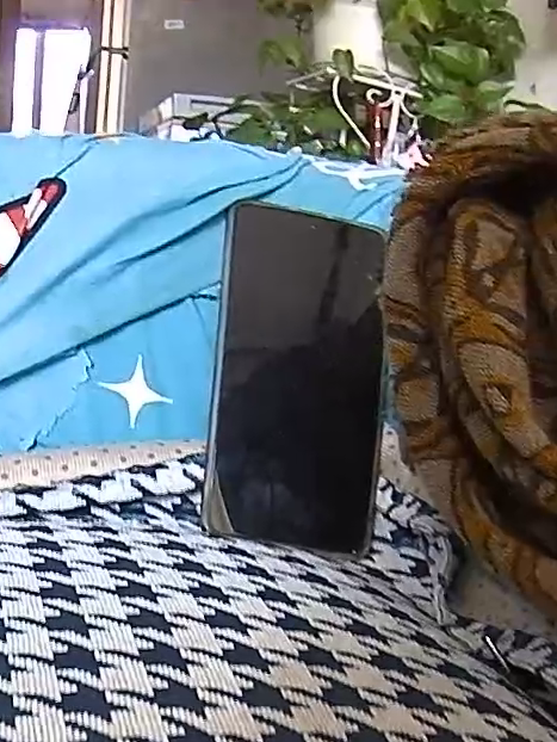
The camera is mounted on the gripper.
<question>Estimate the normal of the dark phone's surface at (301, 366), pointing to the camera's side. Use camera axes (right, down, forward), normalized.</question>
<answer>[0.25, -0.20, -0.95]</answer>
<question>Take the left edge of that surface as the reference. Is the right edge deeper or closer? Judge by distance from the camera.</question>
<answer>deeper</answer>
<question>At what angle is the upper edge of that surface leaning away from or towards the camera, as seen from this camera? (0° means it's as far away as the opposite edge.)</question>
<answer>away by 12°</answer>
